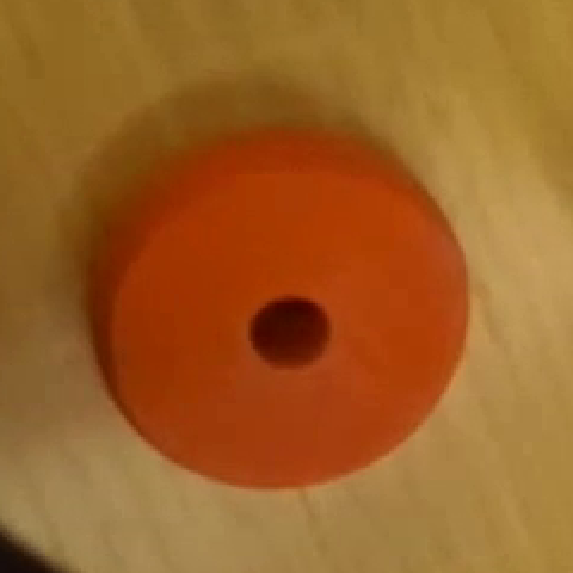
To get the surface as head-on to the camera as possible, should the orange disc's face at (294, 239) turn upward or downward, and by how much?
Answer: turn it 25° upward
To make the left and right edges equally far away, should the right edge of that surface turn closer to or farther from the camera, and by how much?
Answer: turn it 12° closer to the camera
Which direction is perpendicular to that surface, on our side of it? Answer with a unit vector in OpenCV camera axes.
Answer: (0.18, 0.44, -0.88)
